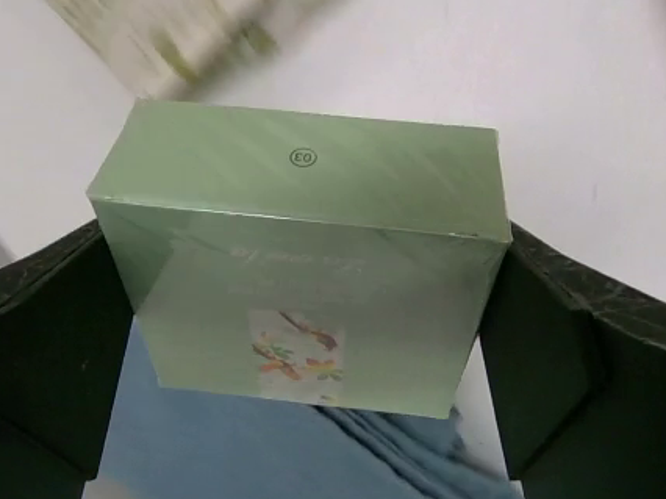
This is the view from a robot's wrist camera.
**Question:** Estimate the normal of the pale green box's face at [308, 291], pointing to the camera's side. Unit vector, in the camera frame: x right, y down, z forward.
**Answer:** x=-0.09, y=0.79, z=-0.60

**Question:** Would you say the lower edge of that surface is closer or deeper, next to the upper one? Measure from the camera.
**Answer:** deeper

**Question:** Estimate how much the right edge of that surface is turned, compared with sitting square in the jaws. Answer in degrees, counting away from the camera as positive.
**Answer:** -6

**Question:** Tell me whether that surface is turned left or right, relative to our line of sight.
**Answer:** left

